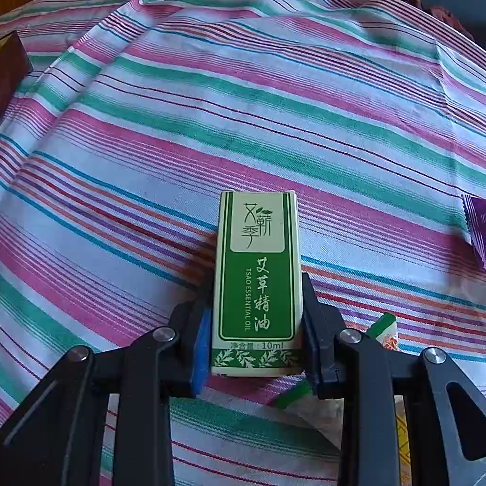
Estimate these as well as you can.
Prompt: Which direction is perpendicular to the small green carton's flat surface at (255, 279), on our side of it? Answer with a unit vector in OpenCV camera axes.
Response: (-0.07, -0.38, -0.92)

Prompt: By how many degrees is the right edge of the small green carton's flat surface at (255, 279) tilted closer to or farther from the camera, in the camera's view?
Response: 2 deg closer to the camera

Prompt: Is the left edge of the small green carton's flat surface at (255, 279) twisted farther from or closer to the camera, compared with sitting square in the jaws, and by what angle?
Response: 2 deg farther from the camera

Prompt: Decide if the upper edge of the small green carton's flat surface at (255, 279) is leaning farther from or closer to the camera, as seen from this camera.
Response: farther from the camera

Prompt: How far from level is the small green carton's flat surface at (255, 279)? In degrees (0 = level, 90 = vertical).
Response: 6 deg

